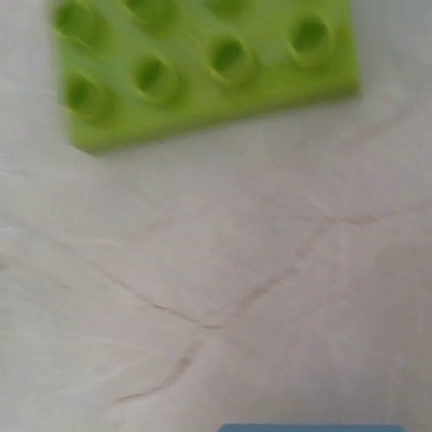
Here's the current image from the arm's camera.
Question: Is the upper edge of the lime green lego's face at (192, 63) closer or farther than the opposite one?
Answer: Farther

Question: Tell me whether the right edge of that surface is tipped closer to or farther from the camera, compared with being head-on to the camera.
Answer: Closer to the camera

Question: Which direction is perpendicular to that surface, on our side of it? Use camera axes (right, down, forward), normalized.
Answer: x=-0.35, y=-0.14, z=-0.92

